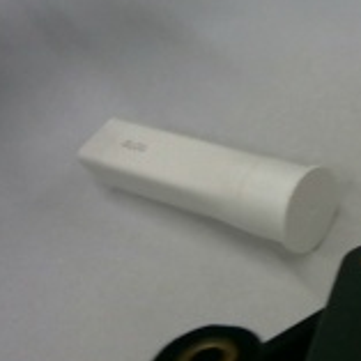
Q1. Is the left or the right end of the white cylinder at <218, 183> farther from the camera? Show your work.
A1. Ends: right <333, 217>; left <83, 143>
Axis, left to right (right, down, forward): [0.65, 0.23, -0.72]
Result: The left end

